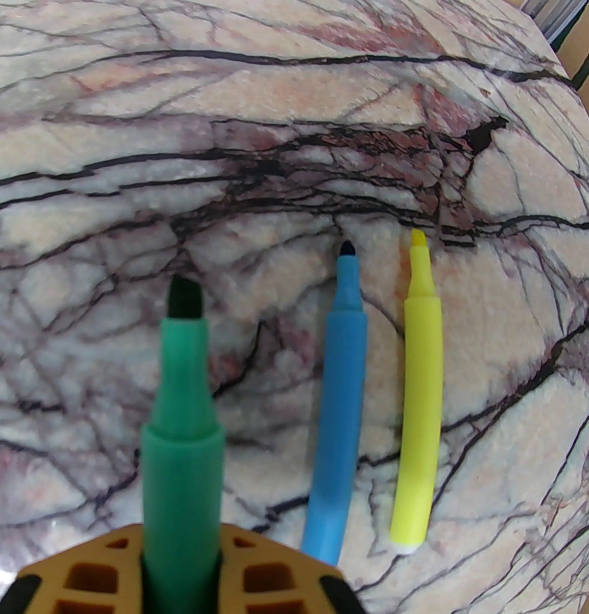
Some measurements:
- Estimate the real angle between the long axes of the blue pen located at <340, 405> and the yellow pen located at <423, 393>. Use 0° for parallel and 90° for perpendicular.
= 3 degrees
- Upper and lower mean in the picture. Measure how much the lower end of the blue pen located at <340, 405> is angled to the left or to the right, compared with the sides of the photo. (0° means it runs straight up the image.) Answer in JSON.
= {"direction": "left", "degrees": 5}
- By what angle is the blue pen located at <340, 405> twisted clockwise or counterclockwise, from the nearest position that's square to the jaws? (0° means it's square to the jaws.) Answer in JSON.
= {"direction": "CW", "degrees": 7}
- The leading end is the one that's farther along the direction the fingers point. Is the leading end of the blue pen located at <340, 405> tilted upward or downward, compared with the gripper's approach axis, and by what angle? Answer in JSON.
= {"direction": "up", "degrees": 53}
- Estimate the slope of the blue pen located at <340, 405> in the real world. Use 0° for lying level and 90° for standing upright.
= 3 degrees
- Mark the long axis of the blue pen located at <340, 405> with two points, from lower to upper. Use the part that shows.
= <316, 563> and <345, 241>
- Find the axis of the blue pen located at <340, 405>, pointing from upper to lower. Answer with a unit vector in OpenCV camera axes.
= x=-0.04, y=0.98, z=-0.19
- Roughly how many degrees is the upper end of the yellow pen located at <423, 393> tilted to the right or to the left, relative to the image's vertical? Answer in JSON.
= {"direction": "right", "degrees": 2}
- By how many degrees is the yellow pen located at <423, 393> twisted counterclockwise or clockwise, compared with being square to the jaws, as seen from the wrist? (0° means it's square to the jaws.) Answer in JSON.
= {"direction": "CW", "degrees": 4}
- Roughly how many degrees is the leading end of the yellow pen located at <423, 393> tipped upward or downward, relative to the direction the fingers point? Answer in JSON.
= {"direction": "up", "degrees": 53}
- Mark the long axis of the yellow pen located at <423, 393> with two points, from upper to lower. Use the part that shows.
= <415, 229> and <403, 553>
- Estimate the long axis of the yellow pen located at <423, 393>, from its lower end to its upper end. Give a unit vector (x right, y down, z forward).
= x=-0.01, y=-0.98, z=0.18
